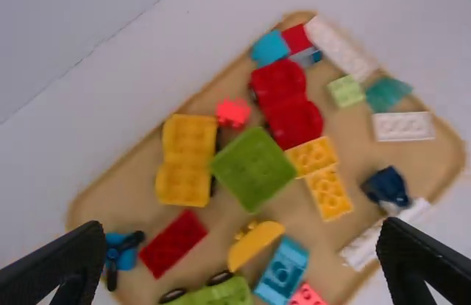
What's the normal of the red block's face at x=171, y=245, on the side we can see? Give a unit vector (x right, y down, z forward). x=-0.02, y=-0.21, z=-0.98
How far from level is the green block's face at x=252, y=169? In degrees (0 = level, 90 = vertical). 2 deg.
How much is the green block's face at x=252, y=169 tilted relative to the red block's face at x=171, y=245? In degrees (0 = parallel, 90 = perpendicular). 3 deg.
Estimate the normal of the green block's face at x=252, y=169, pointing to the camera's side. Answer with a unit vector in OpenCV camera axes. x=-0.05, y=-0.16, z=-0.99
